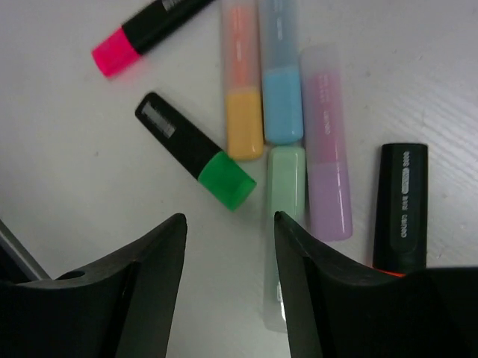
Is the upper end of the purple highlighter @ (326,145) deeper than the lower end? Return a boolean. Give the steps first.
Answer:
Ends: upper (317,45); lower (333,241)
Axis, lower to upper (right, down, forward): x=-0.06, y=-0.99, z=0.09
Result: True
